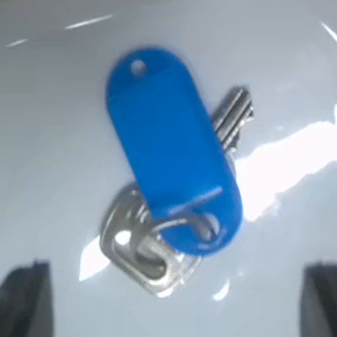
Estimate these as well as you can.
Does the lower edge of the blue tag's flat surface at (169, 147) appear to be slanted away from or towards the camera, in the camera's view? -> away
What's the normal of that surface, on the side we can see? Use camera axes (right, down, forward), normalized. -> [-0.06, 0.32, -0.94]
